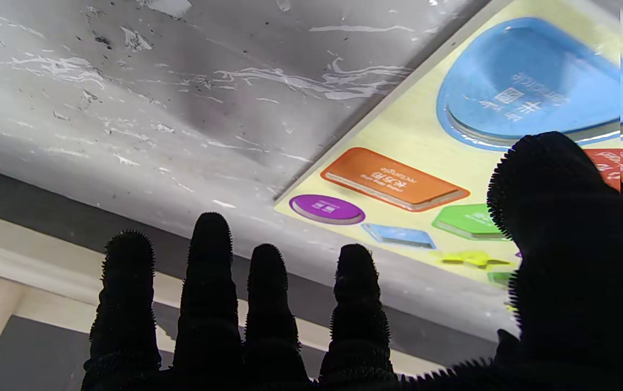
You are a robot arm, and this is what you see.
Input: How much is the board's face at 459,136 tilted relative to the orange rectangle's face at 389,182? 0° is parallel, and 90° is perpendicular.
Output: 0 degrees
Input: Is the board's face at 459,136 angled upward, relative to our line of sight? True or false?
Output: False
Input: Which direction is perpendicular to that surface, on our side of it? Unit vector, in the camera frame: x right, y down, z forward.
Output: x=-0.20, y=0.90, z=-0.39
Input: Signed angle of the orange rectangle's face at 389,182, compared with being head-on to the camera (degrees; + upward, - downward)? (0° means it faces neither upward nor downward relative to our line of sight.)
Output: -62
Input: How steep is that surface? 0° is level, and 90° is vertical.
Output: 0 degrees
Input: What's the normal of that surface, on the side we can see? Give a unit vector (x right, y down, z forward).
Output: x=-0.20, y=0.90, z=-0.39
